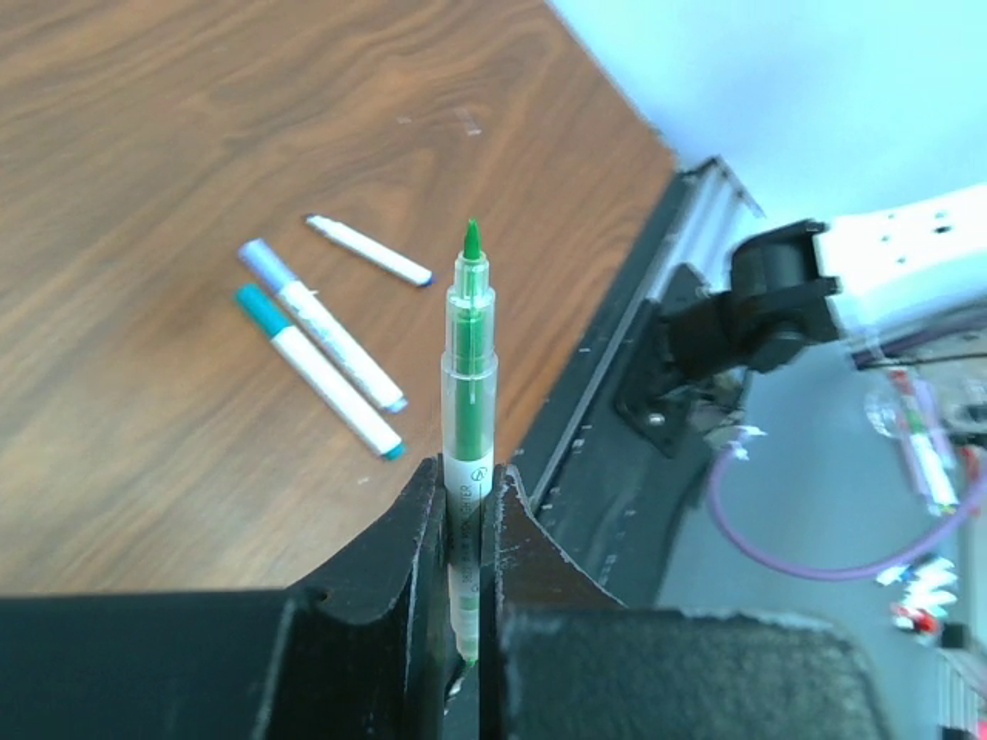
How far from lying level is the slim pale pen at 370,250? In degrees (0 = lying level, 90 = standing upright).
1 degree.
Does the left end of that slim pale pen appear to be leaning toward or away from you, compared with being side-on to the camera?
Toward me.
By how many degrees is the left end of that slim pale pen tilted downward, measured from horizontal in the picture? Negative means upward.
-28
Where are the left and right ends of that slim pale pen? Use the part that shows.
306,215 and 431,282
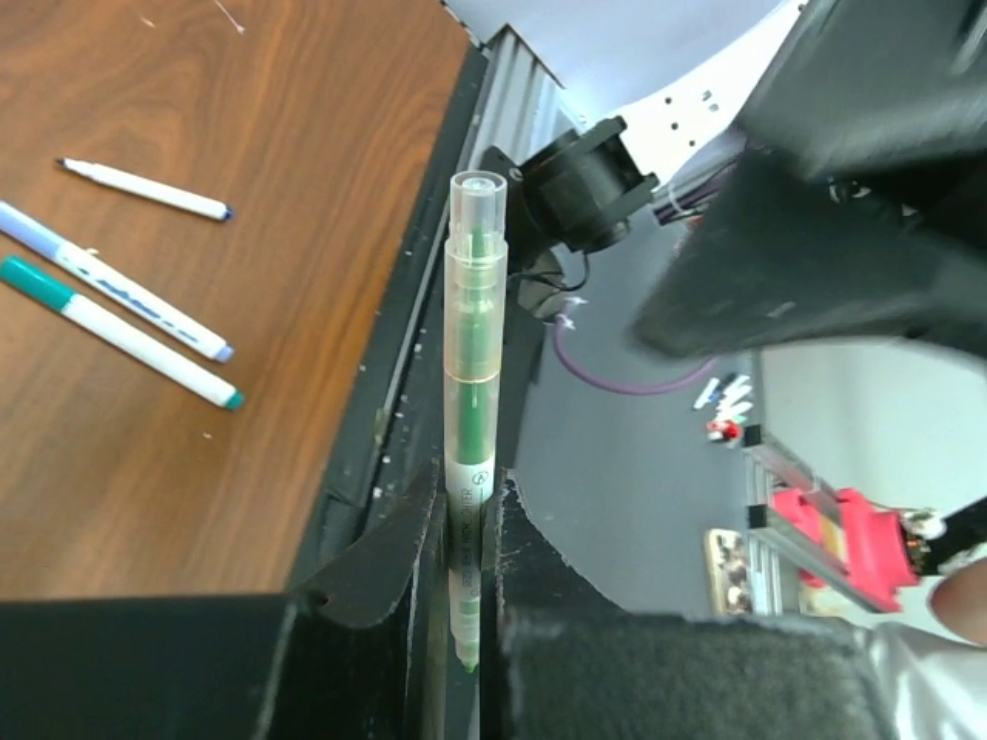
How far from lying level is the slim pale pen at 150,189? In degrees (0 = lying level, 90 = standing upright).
0 degrees.
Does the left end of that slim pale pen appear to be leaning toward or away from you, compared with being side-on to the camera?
Toward me.
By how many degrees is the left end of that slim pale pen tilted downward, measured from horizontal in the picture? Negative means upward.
-17
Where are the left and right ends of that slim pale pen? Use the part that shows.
56,160 and 232,215
